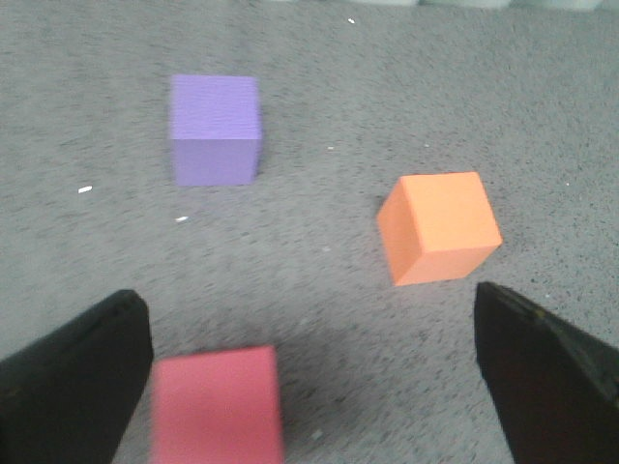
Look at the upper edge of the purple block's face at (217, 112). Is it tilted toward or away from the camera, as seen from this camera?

away from the camera

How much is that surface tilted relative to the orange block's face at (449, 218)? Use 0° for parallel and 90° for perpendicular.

1 degree

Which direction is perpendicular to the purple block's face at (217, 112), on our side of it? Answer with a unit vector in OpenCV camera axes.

[0.17, -0.46, -0.87]

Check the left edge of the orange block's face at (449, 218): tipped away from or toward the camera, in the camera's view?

toward the camera

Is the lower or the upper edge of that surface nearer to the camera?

the lower edge

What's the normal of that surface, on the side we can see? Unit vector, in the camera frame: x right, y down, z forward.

[0.17, -0.44, -0.88]

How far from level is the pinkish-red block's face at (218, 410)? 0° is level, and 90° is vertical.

3 degrees

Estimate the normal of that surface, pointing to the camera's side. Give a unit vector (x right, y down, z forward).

[0.14, -0.43, -0.89]

